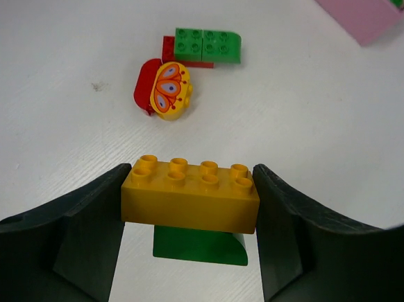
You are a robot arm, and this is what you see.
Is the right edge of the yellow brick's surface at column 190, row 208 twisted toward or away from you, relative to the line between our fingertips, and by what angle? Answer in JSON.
{"direction": "toward", "degrees": 3}

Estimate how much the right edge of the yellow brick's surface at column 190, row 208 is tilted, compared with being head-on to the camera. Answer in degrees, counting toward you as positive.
5

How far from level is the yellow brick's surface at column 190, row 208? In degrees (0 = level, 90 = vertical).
27°

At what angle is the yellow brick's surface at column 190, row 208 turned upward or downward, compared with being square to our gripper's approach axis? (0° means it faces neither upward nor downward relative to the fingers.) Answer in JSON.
{"direction": "up", "degrees": 32}

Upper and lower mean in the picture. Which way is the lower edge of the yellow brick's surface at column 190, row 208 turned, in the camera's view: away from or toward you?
away

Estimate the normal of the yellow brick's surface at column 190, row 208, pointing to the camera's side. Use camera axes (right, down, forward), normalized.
[-0.04, 0.35, -0.94]

